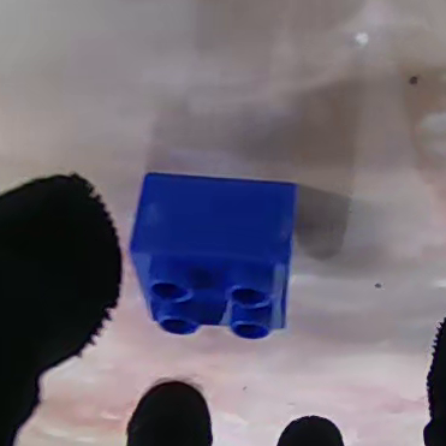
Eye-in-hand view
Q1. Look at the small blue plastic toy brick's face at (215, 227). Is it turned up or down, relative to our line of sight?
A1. up

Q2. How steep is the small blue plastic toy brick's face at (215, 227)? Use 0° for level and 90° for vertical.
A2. 81°

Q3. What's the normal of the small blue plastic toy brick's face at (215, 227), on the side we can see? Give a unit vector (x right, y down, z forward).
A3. x=0.00, y=-0.69, z=-0.72

